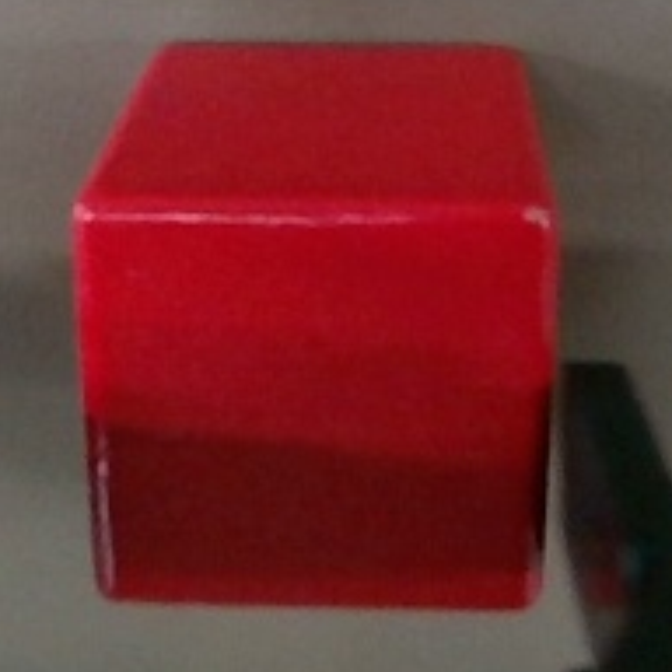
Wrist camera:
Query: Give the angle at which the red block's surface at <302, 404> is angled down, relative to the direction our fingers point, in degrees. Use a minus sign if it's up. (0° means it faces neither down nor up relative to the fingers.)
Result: 7
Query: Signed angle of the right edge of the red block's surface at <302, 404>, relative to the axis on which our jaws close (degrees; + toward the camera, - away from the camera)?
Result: 1
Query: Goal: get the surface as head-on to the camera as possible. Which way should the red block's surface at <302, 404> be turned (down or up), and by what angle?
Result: Turn it up by 32°
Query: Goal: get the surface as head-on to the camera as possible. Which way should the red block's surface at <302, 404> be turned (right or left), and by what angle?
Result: Turn it right by 3°
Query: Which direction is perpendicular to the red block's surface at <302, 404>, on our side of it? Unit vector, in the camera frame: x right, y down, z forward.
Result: [-0.02, 0.50, -0.87]
